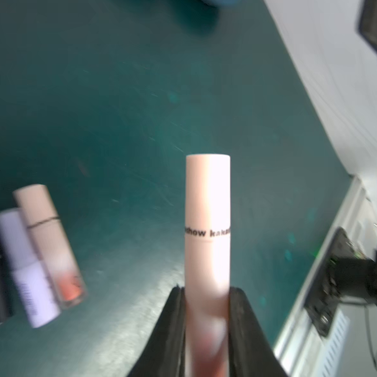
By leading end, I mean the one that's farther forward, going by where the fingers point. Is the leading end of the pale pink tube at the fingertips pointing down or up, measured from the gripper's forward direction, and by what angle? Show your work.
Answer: Ends: upper (208,154); lower (207,376)
Axis, lower to upper (right, down, forward): x=0.00, y=-1.00, z=-0.06
Fingers: x=0.08, y=-0.49, z=0.87
Result: up by 64°
